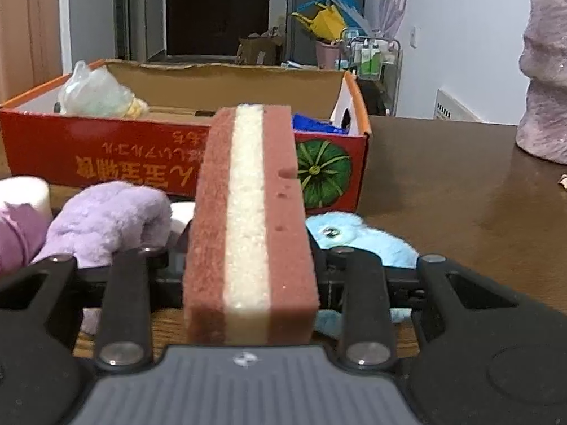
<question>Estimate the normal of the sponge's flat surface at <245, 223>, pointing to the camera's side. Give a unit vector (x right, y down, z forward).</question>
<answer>[0.06, -0.73, -0.68]</answer>
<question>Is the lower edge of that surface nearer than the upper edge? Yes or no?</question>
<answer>Yes</answer>
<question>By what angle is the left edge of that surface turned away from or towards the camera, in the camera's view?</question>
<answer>1 deg towards</answer>
